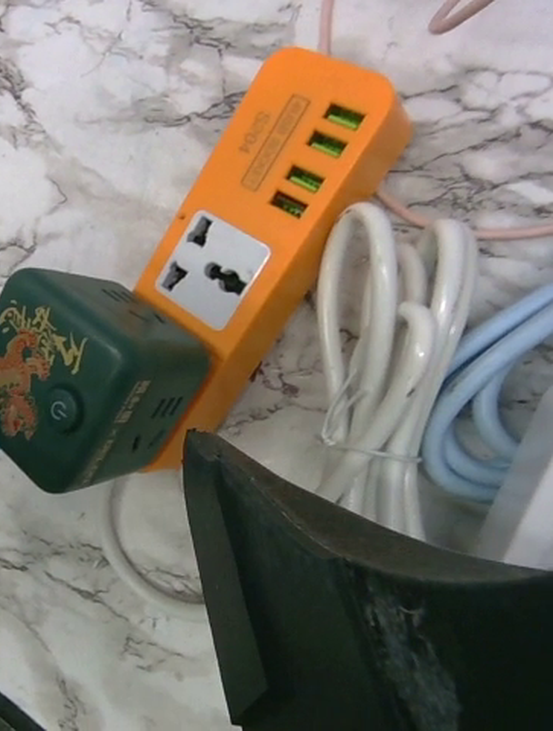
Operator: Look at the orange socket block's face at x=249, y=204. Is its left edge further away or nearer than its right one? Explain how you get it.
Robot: Normal (right, down, forward): x=-0.23, y=-0.05, z=-0.97
Result: further away
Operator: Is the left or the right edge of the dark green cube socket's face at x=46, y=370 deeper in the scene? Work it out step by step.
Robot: Normal (right, down, forward): x=-0.28, y=0.01, z=-0.96
Result: the left edge
